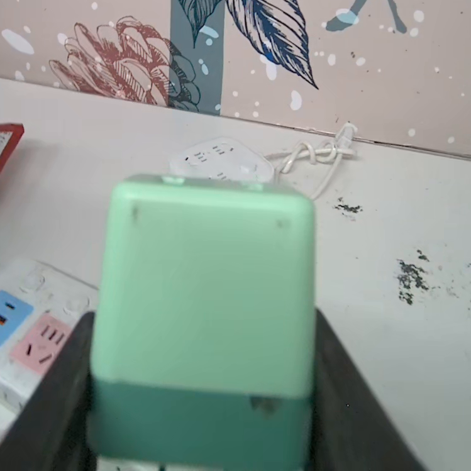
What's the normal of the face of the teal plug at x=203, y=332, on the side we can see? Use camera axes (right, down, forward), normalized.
x=0.04, y=0.17, z=-0.99
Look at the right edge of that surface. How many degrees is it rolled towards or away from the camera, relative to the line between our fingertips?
towards the camera by 3°
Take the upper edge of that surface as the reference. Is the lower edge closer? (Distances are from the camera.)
no
